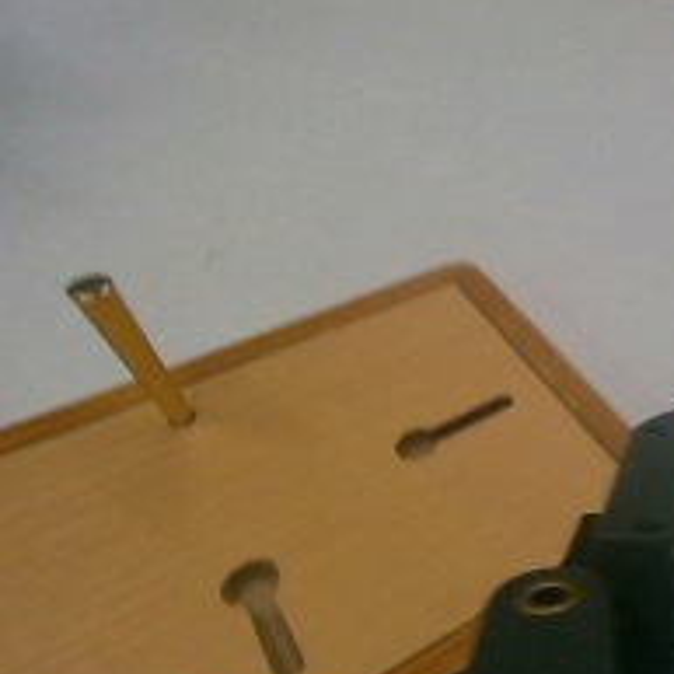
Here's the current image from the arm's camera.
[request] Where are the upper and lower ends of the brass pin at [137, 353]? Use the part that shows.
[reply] [84, 277] and [186, 424]
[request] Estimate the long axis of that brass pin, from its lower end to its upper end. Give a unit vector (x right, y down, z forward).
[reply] x=-0.18, y=-0.64, z=-0.75
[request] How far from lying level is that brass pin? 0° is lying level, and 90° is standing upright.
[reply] 79 deg.
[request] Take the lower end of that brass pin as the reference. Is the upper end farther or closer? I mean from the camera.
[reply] Closer.
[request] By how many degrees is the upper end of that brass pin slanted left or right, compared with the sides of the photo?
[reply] Left by 35 deg.
